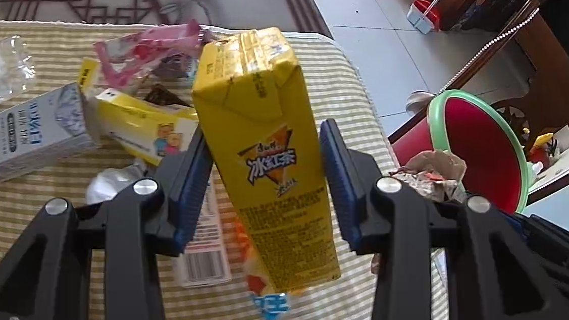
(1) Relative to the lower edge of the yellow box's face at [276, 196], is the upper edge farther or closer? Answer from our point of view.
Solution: closer
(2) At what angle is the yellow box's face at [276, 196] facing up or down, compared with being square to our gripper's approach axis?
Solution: 1° down
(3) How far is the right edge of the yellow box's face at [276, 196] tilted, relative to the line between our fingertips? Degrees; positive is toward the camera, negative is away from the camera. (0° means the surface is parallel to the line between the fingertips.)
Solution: -6
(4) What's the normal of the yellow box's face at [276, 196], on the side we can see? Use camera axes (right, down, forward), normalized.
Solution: x=0.16, y=0.59, z=-0.79
